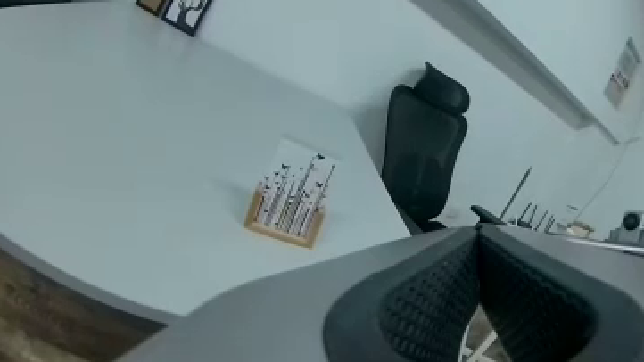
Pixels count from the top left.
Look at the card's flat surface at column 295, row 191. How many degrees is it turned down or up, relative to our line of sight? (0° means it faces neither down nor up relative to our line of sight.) 17 degrees down
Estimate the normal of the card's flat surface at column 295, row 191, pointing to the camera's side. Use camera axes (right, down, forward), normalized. [-0.03, 0.25, -0.97]
